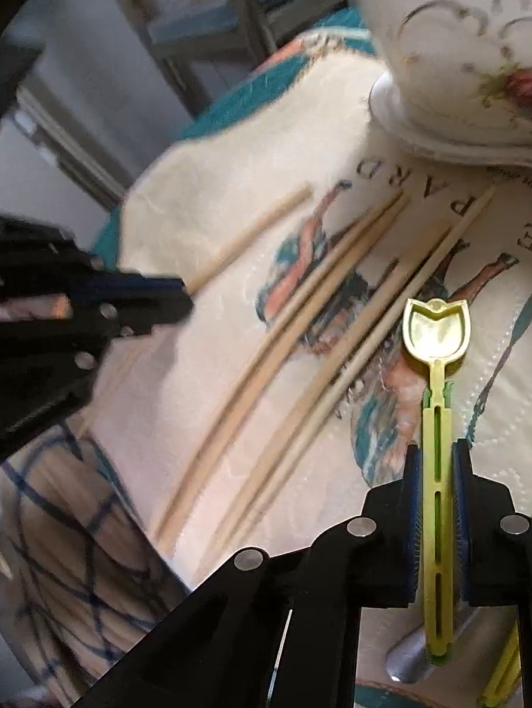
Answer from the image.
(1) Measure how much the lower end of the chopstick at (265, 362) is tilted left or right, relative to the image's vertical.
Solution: 34 degrees left
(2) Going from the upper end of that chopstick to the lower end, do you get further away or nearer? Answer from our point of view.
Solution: Further away
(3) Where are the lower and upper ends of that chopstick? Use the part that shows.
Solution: (160, 550) and (401, 191)
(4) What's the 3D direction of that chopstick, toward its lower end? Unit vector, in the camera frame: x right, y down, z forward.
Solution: [-0.58, 0.81, 0.09]
